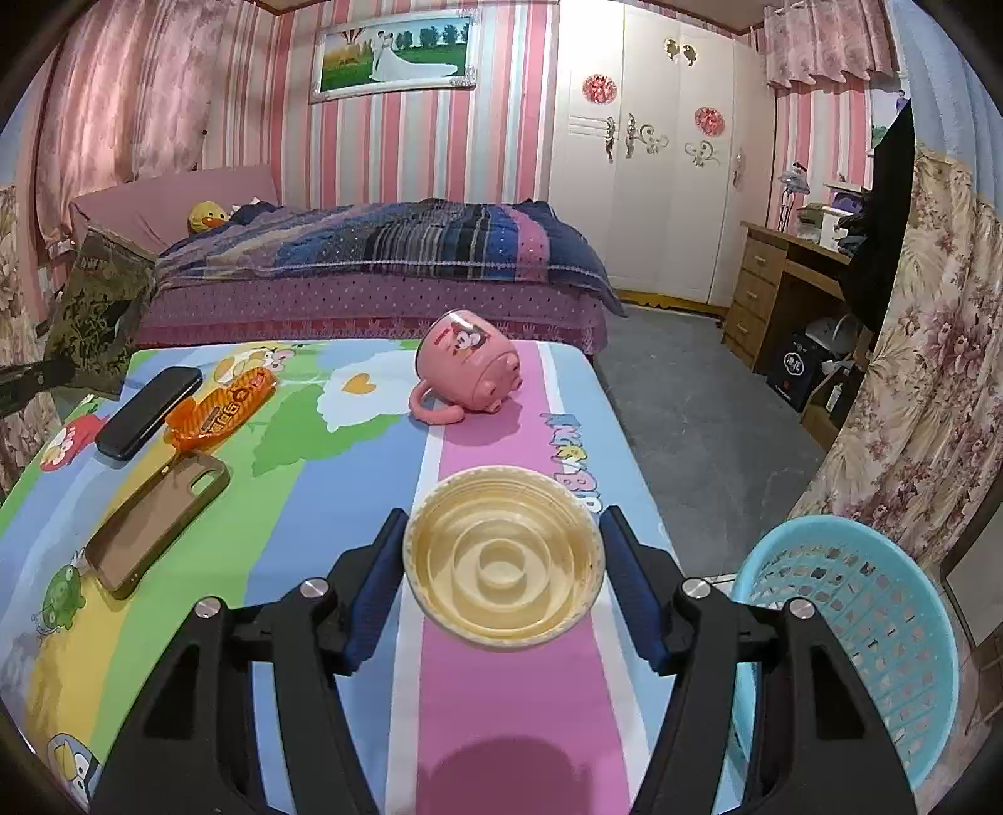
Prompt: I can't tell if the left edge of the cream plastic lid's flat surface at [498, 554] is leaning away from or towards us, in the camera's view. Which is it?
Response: Towards us

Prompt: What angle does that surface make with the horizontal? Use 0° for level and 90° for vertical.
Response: 35 deg

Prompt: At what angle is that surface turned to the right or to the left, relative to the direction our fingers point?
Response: 14 deg to the right

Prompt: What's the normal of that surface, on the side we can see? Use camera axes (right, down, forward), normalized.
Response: x=0.20, y=-0.35, z=-0.92

